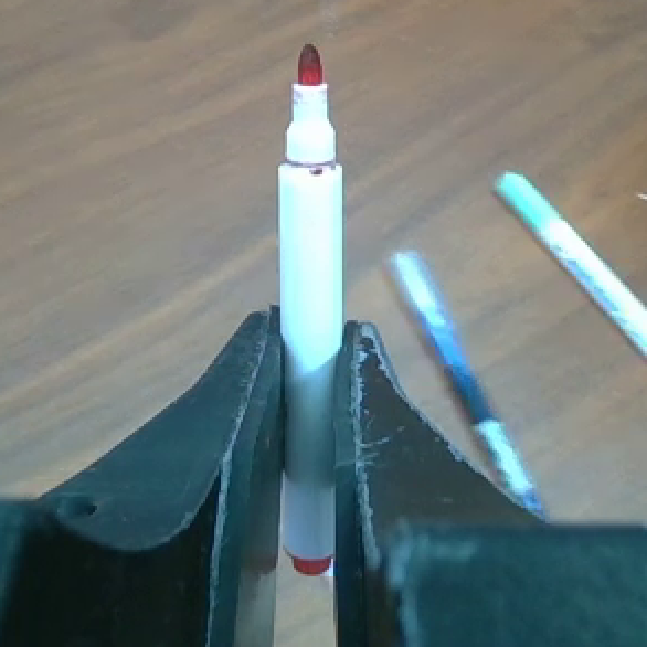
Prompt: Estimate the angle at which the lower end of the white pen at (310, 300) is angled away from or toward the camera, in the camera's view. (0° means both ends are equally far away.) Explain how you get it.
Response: Ends: lower (308, 573); upper (313, 45)
Axis, upper to lower (right, down, forward): [-0.01, 0.93, 0.37]
Result: 22 degrees away

